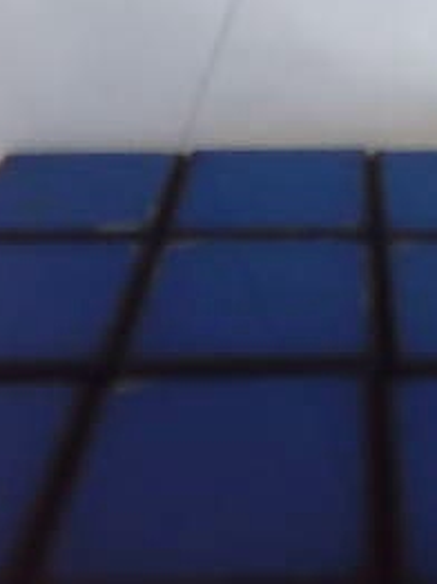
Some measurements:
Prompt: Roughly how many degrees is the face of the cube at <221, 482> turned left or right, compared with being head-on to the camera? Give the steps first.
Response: Normal (right, down, forward): [-0.03, -0.82, -0.58]
Result: left by 3°

